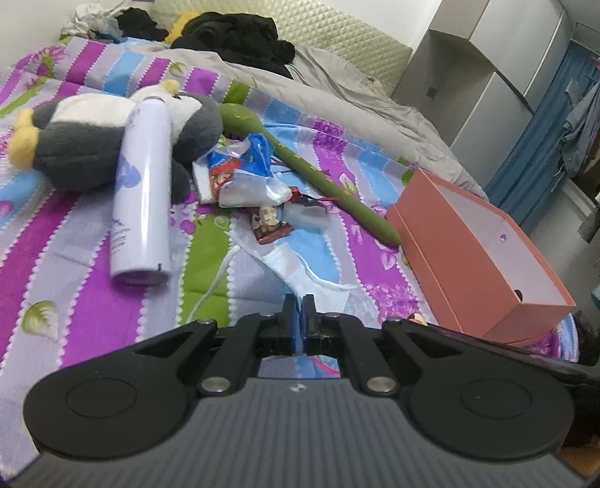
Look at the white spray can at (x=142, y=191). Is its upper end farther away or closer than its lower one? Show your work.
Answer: Ends: upper (x=156, y=98); lower (x=139, y=285)
Axis, lower to upper (right, down, forward): x=-0.20, y=-0.92, z=0.33
Result: farther away
